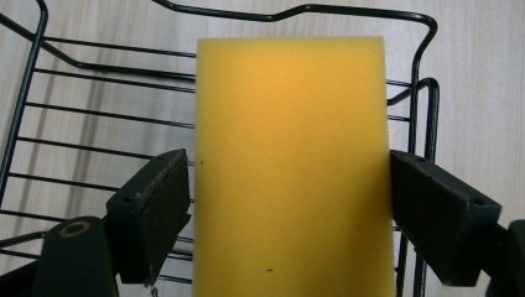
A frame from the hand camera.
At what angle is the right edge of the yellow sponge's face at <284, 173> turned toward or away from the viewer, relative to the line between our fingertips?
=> toward by 1°
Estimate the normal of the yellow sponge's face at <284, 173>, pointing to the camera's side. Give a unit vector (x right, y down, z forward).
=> (-0.01, -0.10, -1.00)
